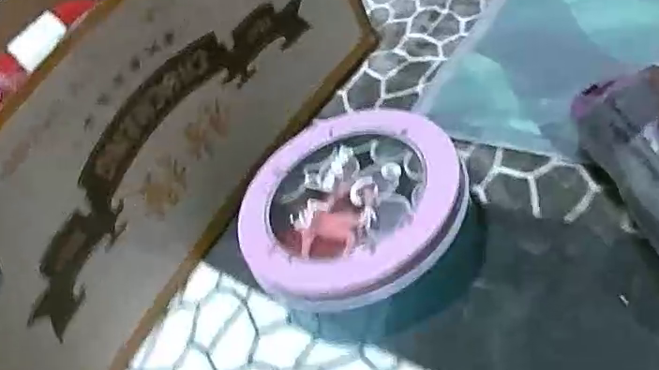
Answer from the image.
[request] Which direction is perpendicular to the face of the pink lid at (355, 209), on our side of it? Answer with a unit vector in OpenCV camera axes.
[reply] (-0.39, -0.64, -0.66)
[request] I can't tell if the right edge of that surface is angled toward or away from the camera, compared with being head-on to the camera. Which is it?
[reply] toward the camera
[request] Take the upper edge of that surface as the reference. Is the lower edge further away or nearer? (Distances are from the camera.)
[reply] nearer
